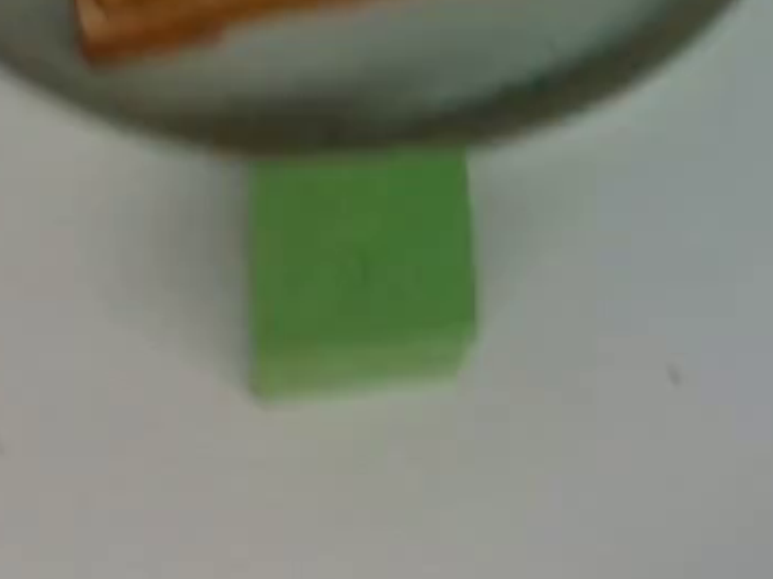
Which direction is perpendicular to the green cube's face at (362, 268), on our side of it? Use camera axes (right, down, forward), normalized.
(0.11, -0.24, -0.96)

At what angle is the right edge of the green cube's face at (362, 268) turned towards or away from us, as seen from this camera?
6 deg away from us.

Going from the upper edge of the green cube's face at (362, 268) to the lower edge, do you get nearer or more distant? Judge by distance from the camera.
Nearer.

